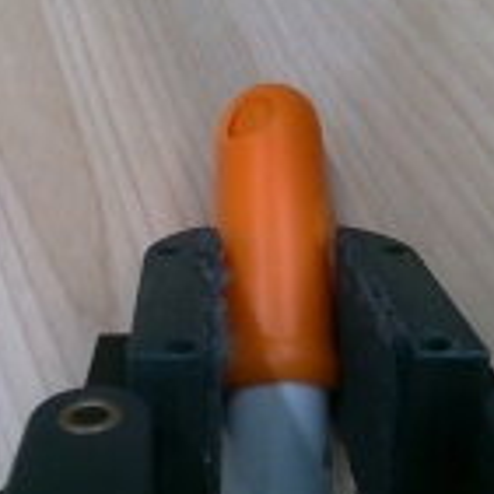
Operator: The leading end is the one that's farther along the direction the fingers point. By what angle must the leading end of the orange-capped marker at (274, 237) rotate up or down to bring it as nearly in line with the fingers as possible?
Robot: Turn it down by 46°
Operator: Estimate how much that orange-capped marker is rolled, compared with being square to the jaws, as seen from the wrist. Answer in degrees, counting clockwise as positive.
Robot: -1
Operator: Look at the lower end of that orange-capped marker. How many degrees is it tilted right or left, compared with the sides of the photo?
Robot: Right by 3°
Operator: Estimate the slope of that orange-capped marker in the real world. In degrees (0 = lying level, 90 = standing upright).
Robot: 2°
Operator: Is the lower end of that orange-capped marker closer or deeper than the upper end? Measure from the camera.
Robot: Closer
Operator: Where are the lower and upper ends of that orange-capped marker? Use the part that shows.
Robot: (282, 389) and (266, 85)
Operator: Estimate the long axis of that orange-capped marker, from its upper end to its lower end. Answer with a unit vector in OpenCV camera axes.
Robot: [0.03, 0.90, -0.43]
